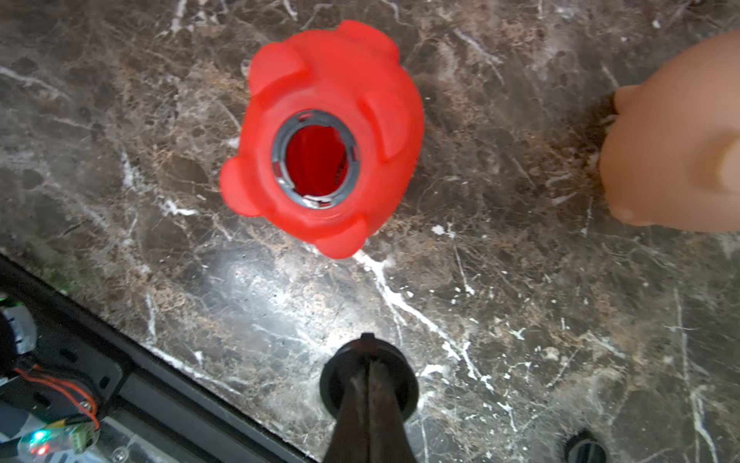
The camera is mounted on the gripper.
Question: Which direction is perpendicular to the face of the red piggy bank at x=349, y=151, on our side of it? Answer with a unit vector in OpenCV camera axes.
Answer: (-0.04, 0.21, -0.98)

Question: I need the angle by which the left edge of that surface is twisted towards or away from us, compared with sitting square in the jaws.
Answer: 2 degrees away

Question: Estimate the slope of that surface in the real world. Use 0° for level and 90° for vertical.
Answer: 11 degrees

